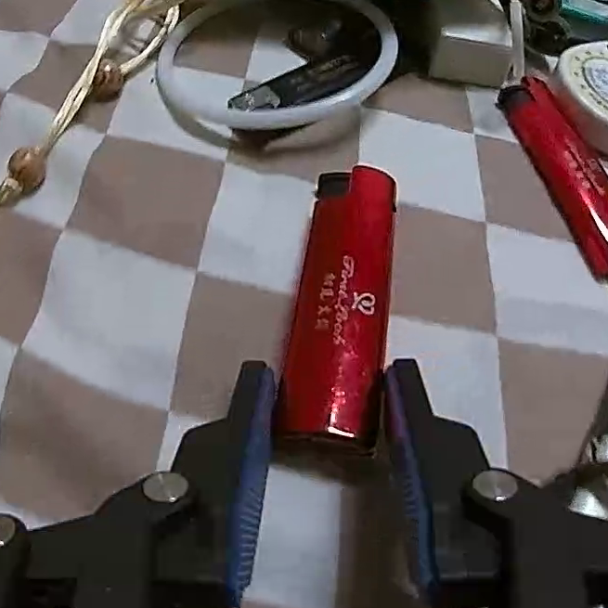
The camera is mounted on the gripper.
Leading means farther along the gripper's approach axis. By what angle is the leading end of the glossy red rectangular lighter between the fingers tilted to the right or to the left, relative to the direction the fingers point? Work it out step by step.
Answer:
Ends: upper column 360, row 165; lower column 322, row 443
Axis, lower to upper (right, down, forward): x=0.15, y=-0.83, z=0.54
Fingers: x=0.02, y=-0.38, z=0.92
Result: 9° right
